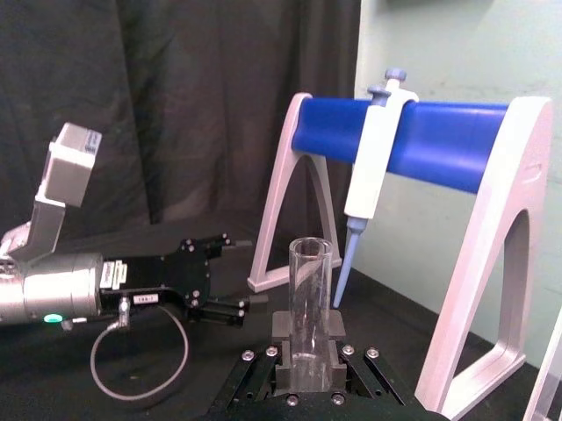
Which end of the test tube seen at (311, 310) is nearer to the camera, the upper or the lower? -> The upper end
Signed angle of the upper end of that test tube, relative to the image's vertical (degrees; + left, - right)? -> -1
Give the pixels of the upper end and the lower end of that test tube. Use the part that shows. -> (313, 237) and (309, 392)
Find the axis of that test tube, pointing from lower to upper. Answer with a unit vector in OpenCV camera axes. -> [0.00, -0.96, -0.27]
